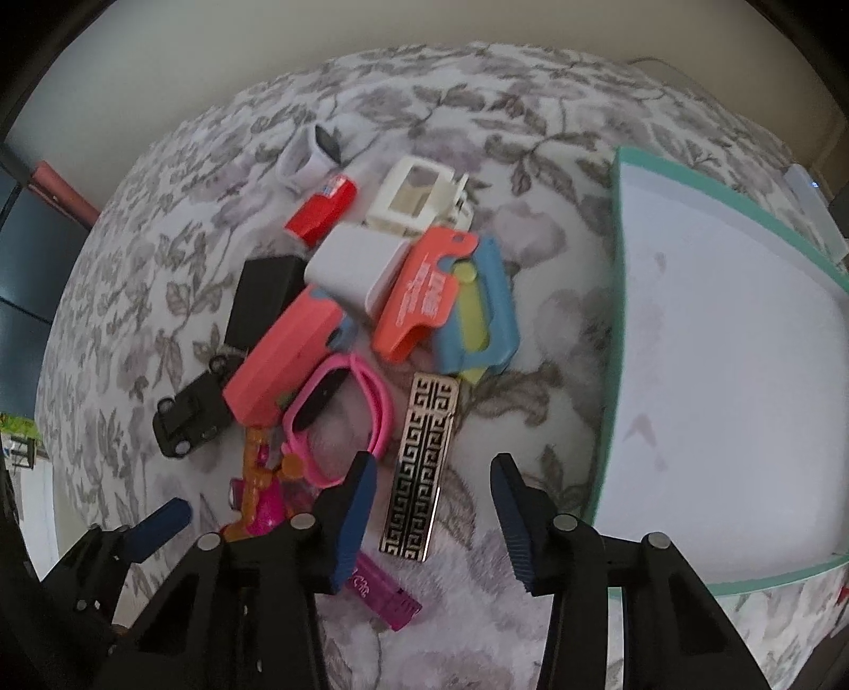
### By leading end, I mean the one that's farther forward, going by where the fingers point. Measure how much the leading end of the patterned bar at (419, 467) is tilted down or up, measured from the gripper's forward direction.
63° up

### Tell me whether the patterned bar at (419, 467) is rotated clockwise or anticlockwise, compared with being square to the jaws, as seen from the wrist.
Clockwise

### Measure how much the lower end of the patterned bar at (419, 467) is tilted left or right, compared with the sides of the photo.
10° left

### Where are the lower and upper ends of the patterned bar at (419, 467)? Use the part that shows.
(404, 559) and (435, 374)

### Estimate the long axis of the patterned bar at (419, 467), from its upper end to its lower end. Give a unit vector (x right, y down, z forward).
x=-0.17, y=0.94, z=-0.29

